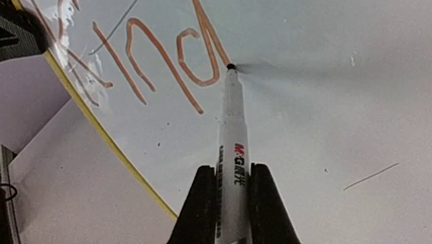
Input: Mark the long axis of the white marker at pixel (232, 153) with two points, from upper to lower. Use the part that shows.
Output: (233, 64) and (232, 243)
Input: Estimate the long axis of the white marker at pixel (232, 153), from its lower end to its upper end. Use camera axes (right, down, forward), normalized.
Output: x=0.05, y=-0.63, z=0.77
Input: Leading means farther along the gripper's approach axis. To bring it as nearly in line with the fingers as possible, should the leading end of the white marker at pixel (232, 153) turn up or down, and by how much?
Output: turn it 7 deg up
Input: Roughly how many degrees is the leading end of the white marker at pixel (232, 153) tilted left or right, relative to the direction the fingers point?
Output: 0 deg
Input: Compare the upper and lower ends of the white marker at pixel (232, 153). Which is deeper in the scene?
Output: the upper end
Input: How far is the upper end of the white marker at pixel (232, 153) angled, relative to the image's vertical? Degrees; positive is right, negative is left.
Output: 0
